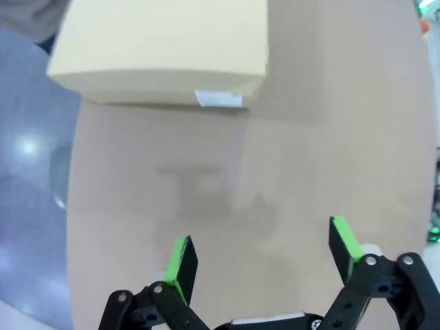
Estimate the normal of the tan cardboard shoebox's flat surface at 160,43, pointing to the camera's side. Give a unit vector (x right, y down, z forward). x=0.03, y=-0.06, z=-1.00
